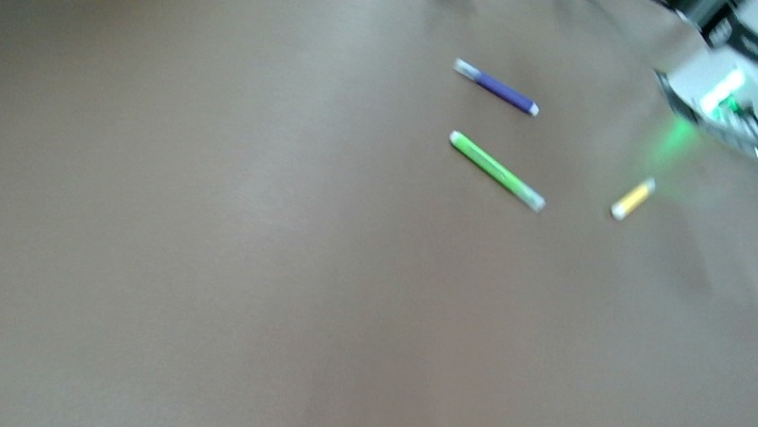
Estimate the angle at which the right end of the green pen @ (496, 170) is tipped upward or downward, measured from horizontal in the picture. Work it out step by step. Ends: right (542, 207); left (450, 134)
Result: down by 38 degrees
